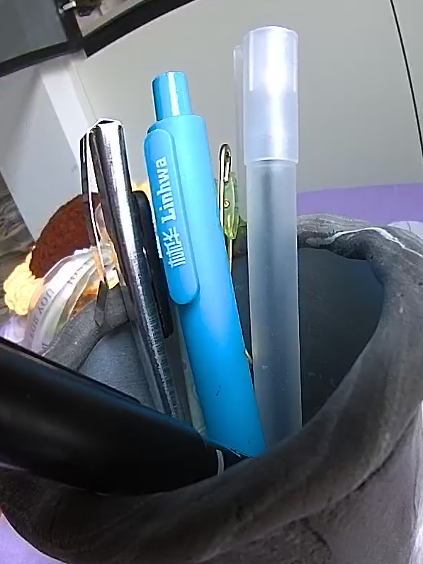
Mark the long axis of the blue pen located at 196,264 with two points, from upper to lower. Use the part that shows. 162,73 and 242,457
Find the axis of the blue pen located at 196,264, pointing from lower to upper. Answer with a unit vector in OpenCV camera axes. x=-0.22, y=-0.98, z=-0.01
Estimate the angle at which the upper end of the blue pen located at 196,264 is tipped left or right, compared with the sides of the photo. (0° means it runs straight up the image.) 12 deg left.
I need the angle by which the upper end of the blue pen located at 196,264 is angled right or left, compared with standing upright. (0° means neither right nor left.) 11 deg right.
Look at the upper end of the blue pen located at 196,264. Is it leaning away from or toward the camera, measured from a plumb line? Away.
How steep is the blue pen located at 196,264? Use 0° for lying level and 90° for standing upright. 66 deg.
